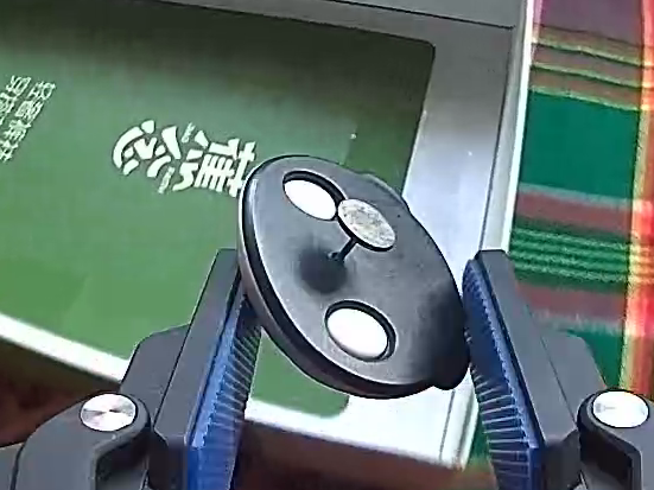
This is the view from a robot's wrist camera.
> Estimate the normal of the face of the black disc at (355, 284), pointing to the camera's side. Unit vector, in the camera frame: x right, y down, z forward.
[0.41, -0.61, -0.68]
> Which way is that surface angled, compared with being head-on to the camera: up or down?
up
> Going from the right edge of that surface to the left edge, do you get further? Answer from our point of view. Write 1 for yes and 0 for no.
0
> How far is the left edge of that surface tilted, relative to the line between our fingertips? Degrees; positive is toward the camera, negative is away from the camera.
26
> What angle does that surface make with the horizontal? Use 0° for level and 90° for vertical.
29°
